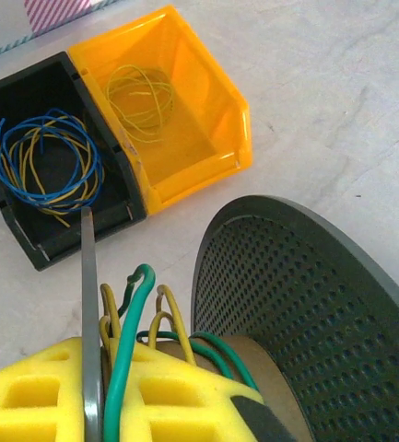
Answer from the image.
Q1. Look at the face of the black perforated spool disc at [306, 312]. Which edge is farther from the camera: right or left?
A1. the left edge

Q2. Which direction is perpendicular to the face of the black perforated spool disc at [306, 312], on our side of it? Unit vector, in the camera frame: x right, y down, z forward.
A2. [-0.95, 0.01, -0.32]

